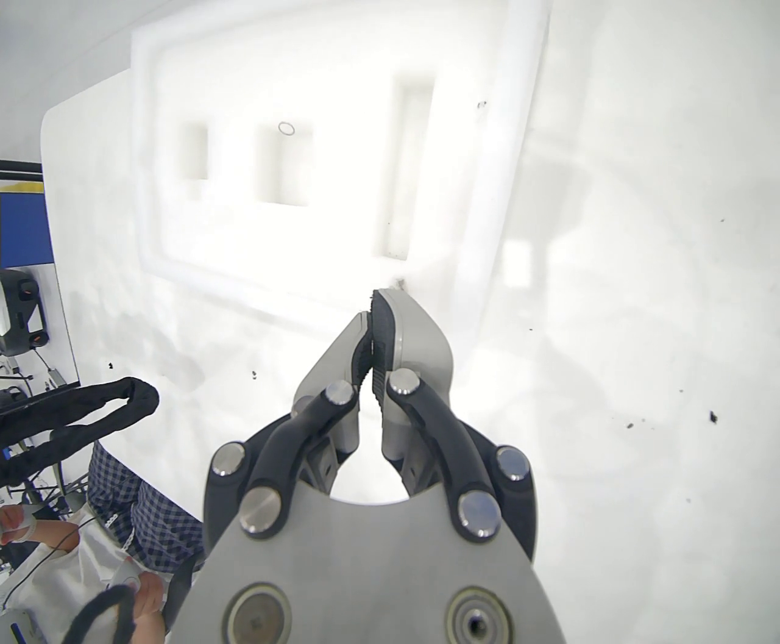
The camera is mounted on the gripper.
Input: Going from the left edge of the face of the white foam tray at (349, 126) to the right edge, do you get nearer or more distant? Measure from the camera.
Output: nearer
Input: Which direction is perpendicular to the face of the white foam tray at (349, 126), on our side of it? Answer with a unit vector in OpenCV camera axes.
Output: (-0.36, 0.27, -0.89)
